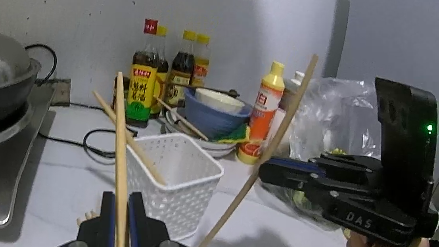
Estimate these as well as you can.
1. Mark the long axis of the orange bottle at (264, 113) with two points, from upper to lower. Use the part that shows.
(278, 62) and (246, 163)
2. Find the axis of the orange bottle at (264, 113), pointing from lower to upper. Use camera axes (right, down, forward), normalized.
x=0.27, y=-0.91, z=-0.33
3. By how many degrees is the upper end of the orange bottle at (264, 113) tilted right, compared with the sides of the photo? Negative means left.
17
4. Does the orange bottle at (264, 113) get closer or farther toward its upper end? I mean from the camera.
closer
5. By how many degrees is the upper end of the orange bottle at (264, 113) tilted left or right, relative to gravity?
left by 2 degrees
